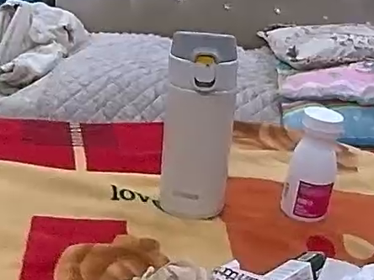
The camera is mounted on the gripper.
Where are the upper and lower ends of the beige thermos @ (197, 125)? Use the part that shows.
(200, 32) and (192, 218)
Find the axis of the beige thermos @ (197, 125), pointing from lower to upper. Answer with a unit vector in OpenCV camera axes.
(0.04, -0.92, -0.40)
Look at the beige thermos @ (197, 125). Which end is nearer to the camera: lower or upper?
the upper end
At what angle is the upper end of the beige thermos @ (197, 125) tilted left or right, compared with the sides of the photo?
right by 2 deg
